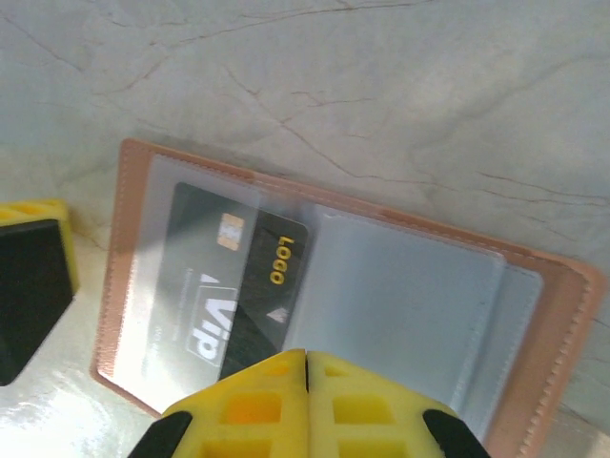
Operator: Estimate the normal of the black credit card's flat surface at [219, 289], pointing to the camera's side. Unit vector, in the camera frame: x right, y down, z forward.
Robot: x=-0.36, y=0.07, z=-0.93
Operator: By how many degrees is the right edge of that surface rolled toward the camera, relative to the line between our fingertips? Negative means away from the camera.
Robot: 21
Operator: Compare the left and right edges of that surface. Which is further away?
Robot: left
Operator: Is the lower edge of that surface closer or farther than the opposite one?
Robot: farther
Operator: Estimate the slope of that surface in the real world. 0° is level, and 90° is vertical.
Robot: 1 deg
